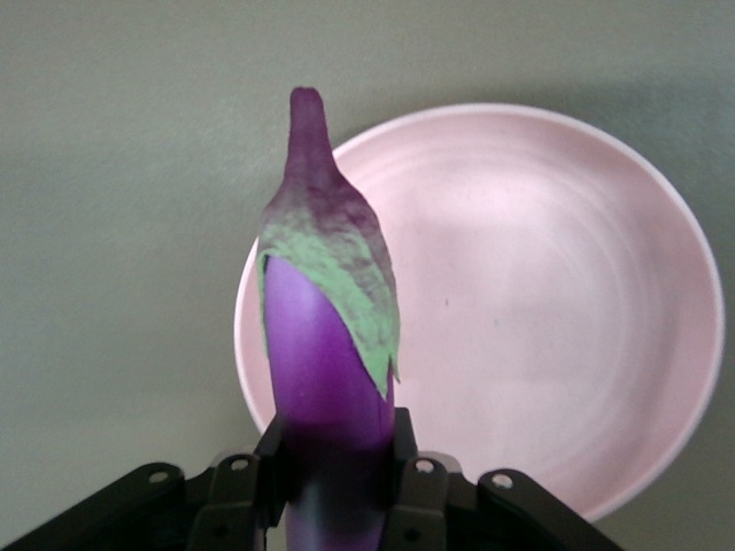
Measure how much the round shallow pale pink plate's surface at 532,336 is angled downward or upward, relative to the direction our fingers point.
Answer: Down by 10°
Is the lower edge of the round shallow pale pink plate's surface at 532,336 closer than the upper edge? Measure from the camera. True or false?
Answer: False
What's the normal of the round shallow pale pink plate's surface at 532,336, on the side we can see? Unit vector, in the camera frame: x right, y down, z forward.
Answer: x=-0.11, y=0.25, z=-0.96
